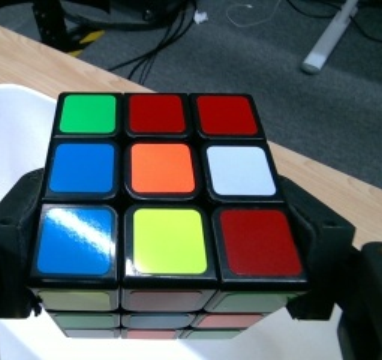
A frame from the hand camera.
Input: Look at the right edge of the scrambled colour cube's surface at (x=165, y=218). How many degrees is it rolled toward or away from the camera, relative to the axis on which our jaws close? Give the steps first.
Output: Normal (right, down, forward): (0.16, -0.54, -0.82)
Line between the fingertips: (0.98, 0.01, 0.21)
Result: 1 deg toward the camera.
